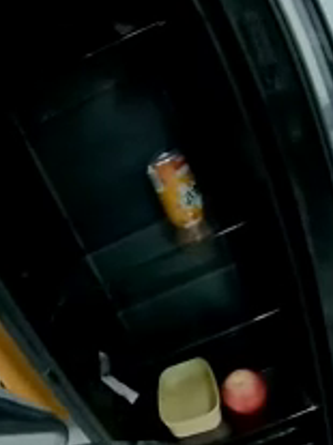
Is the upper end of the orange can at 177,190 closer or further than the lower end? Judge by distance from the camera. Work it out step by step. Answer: Ends: upper 161,154; lower 192,227
Axis, lower to upper (right, down, forward): x=-0.40, y=-0.88, z=-0.26
Result: Closer
